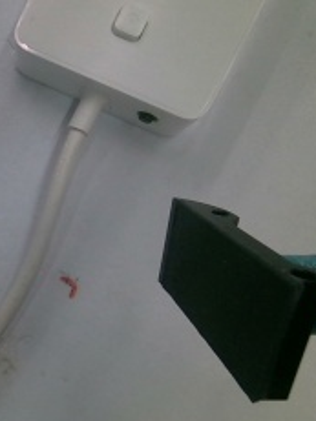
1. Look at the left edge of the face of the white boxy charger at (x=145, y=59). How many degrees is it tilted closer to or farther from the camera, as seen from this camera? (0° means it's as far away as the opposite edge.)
closer to the camera by 15°
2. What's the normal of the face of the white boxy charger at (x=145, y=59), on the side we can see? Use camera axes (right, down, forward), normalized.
[0.28, -0.05, -0.96]
